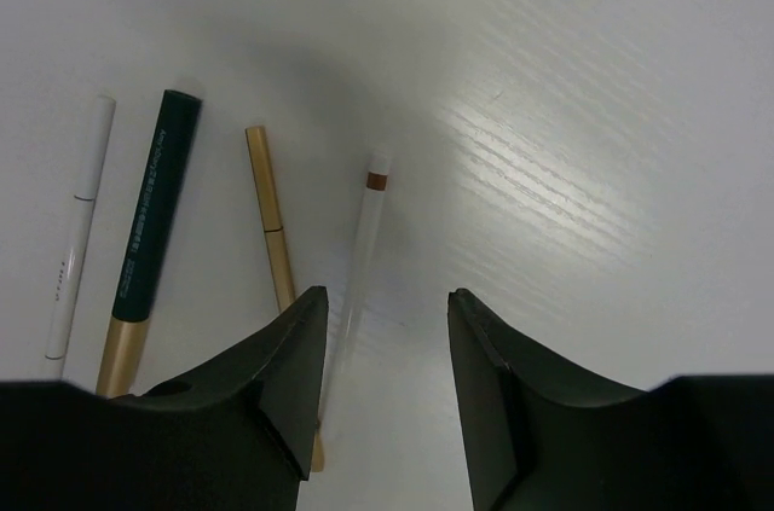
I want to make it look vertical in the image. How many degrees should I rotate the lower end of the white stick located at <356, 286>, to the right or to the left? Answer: Turn it right by 12°
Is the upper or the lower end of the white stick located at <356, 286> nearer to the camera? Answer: Upper
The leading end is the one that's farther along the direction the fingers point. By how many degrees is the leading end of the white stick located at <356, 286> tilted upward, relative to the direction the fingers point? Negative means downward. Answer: 56
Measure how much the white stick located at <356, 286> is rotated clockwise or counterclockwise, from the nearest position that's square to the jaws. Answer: CW by 15°
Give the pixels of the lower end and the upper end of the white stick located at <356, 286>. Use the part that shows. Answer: <327, 428> and <383, 154>
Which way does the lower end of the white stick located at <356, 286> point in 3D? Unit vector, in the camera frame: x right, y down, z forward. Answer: (-0.20, 0.93, 0.31)
